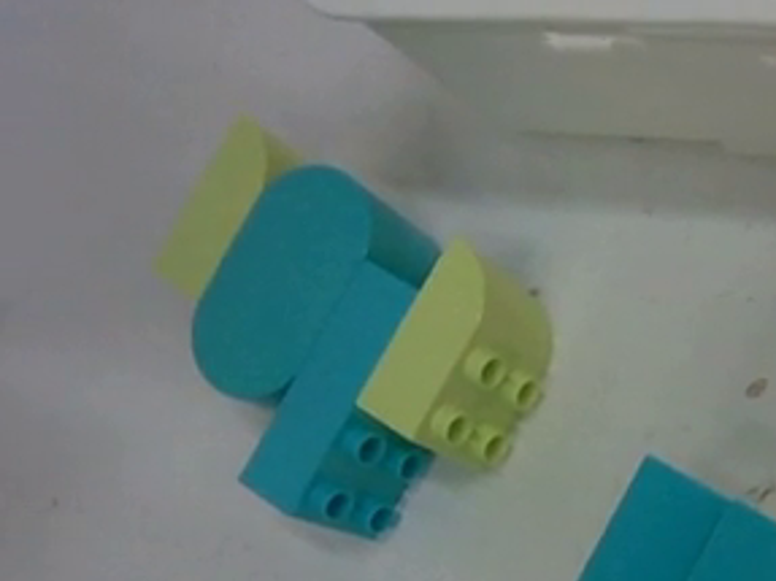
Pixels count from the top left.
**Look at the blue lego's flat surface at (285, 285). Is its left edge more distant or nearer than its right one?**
More distant.

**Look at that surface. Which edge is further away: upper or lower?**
The upper edge.

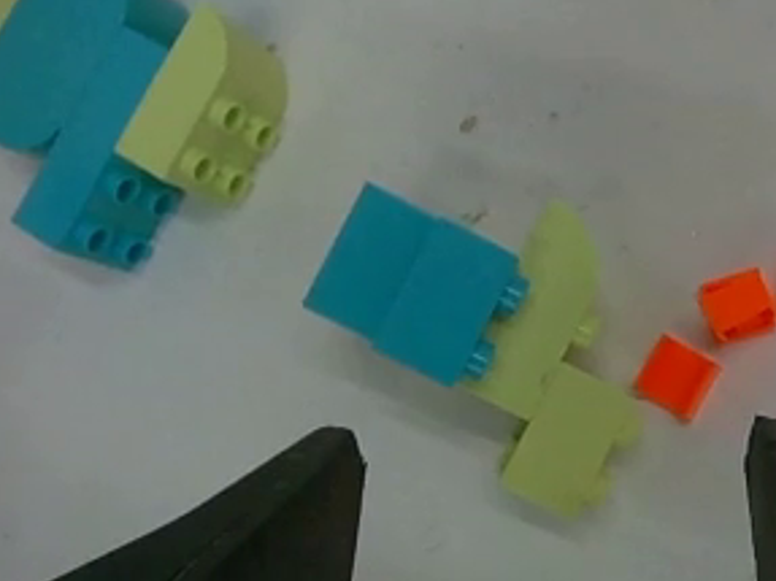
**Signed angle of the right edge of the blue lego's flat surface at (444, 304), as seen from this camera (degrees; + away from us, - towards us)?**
-3

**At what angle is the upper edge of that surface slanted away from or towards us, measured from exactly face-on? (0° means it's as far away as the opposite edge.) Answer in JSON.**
{"direction": "away", "degrees": 2}

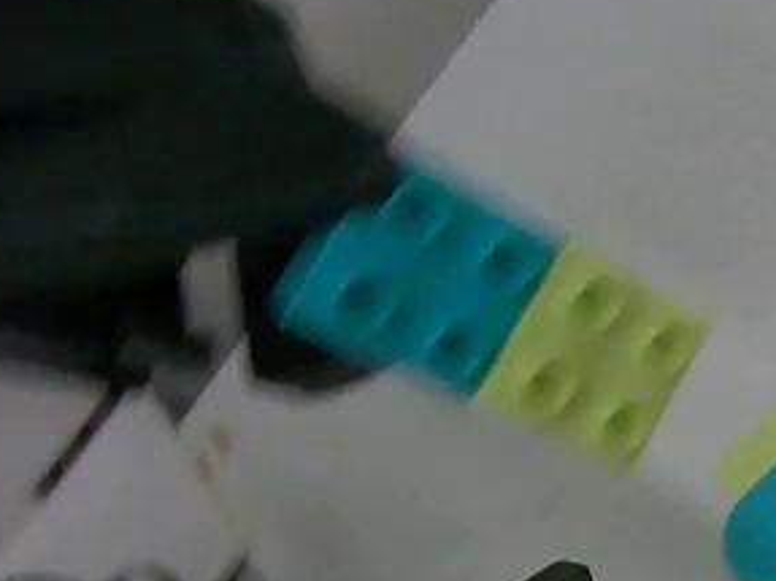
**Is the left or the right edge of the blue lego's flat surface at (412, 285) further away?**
The right edge.

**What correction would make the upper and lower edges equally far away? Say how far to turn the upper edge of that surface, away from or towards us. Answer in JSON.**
{"turn": "away", "degrees": 8}

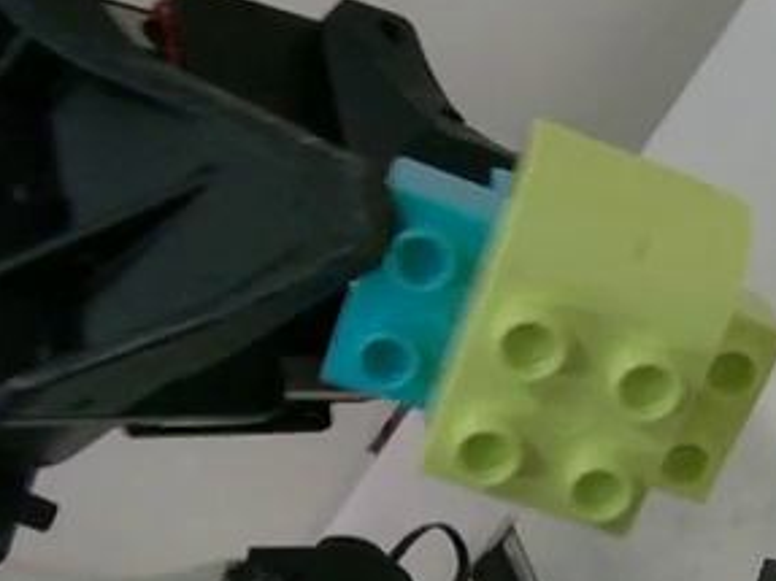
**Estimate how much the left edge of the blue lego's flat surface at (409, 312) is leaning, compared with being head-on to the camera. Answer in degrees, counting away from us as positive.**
5

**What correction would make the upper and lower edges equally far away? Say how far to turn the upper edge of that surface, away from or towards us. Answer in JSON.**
{"turn": "away", "degrees": 15}

